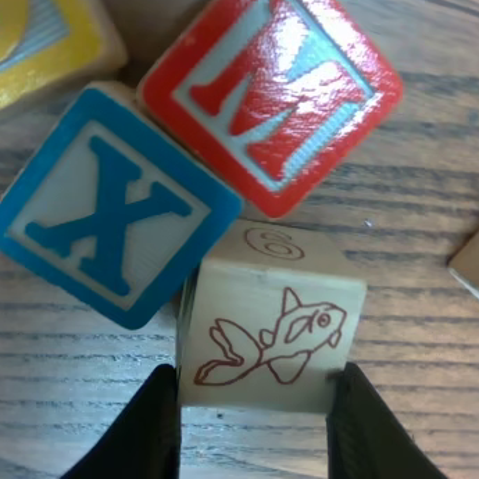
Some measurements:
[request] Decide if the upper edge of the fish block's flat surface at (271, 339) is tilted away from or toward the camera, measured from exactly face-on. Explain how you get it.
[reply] Normal (right, down, forward): [0.08, 0.28, -0.96]
Result: toward
